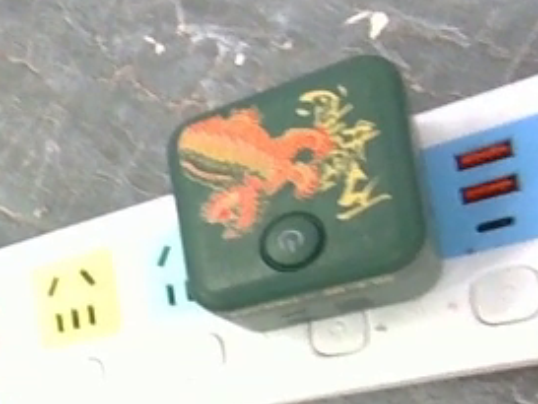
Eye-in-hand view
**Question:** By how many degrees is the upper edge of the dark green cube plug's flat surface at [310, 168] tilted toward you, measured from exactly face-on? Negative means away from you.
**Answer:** -16

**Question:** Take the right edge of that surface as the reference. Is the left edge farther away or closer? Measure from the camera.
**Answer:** Farther away

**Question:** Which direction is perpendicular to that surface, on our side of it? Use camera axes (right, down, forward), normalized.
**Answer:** (-0.22, -0.24, -0.95)

